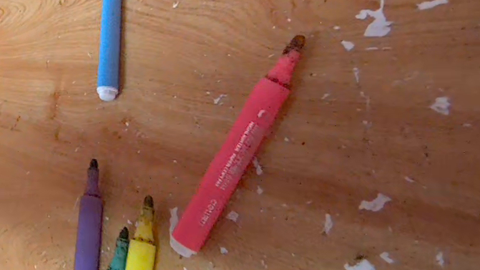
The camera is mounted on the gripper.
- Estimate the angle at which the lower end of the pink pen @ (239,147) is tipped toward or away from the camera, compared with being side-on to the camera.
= 3 degrees away.
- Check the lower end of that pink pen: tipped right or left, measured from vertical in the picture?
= Left.
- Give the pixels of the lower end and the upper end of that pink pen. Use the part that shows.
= (179,254) and (302,36)
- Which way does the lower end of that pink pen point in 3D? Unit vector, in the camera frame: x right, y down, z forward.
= (-0.49, 0.87, 0.04)
